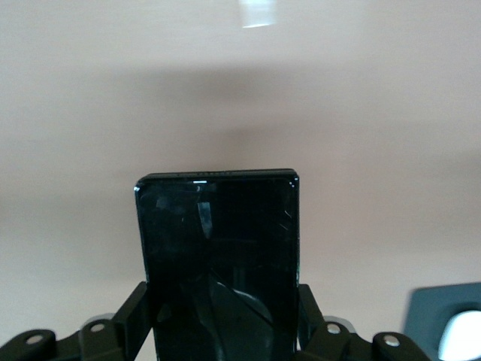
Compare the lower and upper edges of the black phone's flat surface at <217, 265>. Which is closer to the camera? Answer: upper
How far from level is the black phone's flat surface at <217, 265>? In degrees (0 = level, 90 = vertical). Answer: 14 deg
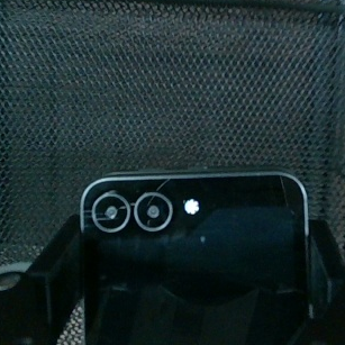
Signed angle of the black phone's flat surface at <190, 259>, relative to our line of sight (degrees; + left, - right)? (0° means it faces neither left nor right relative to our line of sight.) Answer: 5
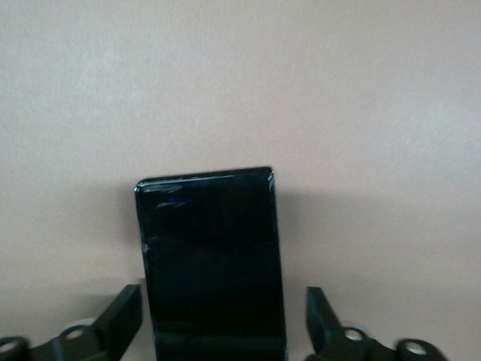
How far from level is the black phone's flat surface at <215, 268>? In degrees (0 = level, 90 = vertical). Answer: 8 deg
